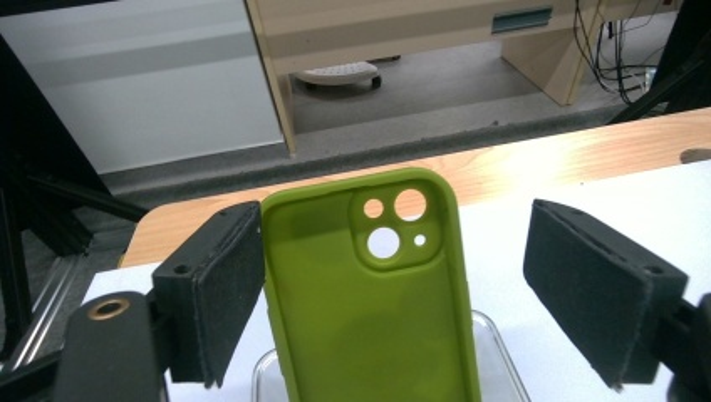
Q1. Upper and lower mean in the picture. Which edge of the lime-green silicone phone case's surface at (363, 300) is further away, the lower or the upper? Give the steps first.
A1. Normal (right, down, forward): x=0.06, y=0.14, z=-0.99
Result: lower

